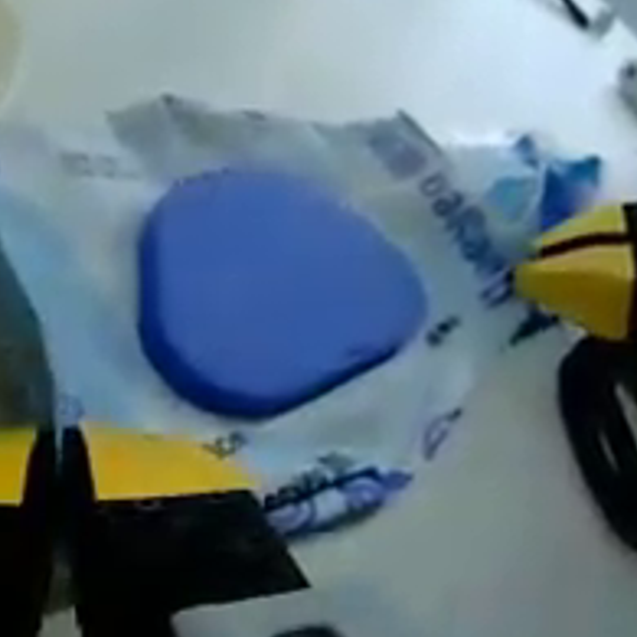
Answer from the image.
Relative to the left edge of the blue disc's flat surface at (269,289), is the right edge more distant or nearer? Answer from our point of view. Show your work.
Normal (right, down, forward): [0.60, -0.51, -0.62]
Result: More distant
